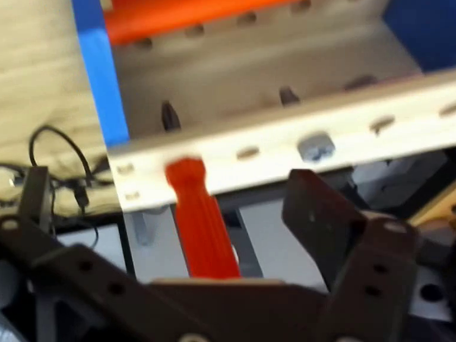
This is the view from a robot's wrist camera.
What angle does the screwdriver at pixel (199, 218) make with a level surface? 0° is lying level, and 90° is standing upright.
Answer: 88°
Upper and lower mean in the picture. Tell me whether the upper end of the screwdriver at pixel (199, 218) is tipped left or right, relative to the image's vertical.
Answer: left
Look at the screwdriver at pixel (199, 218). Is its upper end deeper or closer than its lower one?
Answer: deeper
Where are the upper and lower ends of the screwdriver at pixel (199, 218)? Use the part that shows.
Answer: (183, 158) and (218, 282)
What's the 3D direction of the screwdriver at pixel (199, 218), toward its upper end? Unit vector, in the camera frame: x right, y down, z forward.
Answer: [-0.27, -0.85, 0.45]
